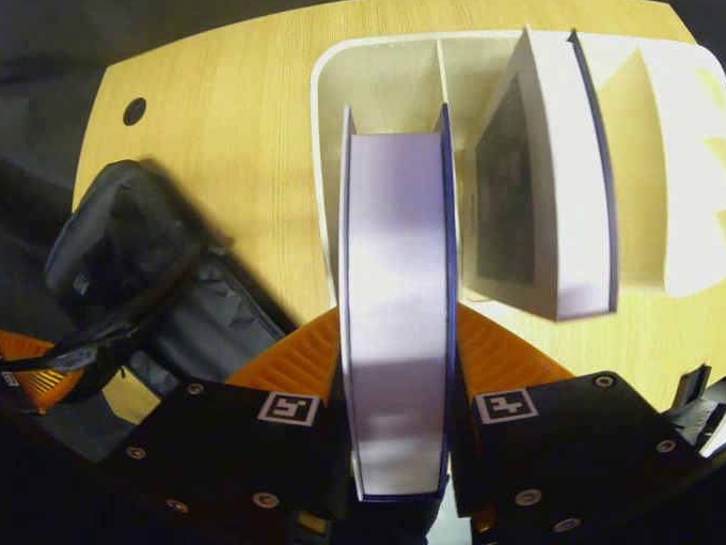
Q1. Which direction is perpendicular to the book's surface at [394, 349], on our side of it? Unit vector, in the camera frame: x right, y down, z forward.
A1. [-0.08, -0.12, -0.99]

